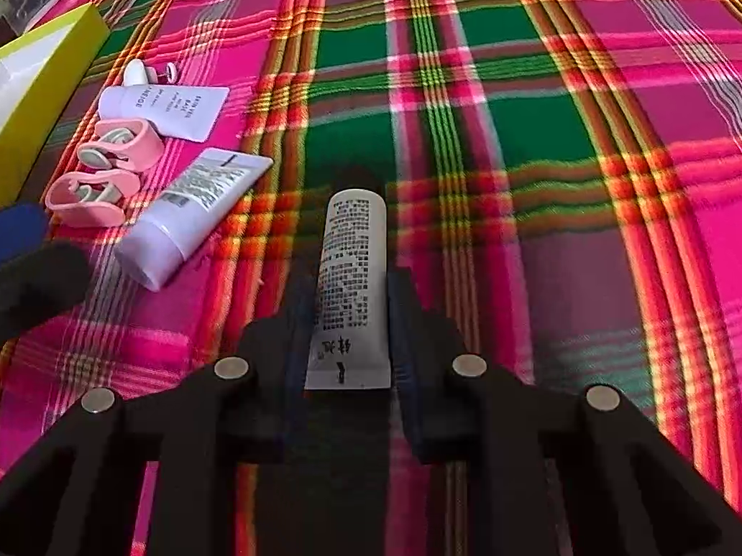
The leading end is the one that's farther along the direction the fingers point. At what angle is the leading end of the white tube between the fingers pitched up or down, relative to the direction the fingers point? Up by 36 deg
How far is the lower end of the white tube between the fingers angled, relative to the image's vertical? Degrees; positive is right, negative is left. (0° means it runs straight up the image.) -3
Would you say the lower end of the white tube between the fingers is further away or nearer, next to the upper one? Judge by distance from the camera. Nearer
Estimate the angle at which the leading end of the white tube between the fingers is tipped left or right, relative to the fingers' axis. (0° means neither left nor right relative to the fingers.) Right by 4 deg
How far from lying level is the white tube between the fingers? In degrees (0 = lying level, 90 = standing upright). 0 deg
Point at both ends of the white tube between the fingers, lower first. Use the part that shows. (345, 391) and (357, 188)
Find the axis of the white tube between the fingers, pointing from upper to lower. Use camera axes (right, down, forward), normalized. (-0.03, 0.90, -0.43)
